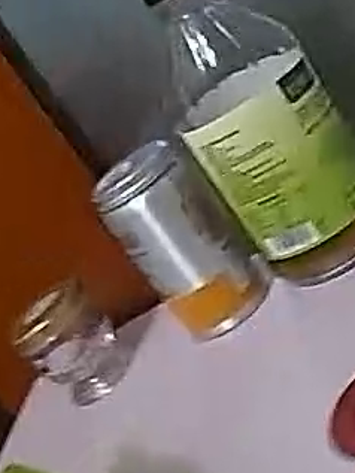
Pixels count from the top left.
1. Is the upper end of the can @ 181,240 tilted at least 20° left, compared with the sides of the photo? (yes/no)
Yes
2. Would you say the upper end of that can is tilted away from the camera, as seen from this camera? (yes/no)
No
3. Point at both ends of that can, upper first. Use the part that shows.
125,157 and 239,324
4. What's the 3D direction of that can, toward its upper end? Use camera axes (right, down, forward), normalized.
[-0.56, -0.78, -0.27]
